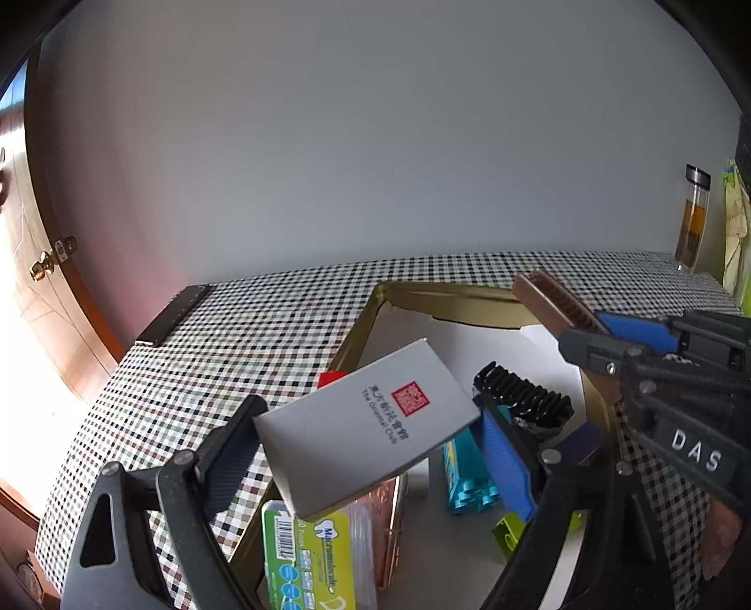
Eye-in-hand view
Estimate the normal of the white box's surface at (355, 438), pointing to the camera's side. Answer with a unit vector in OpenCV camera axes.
[-0.01, -0.61, -0.79]
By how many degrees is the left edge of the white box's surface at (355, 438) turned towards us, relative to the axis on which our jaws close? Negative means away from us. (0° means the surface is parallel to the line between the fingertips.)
-2
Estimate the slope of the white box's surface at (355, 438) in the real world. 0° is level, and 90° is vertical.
19 degrees.
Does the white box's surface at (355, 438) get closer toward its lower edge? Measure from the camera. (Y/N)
Y
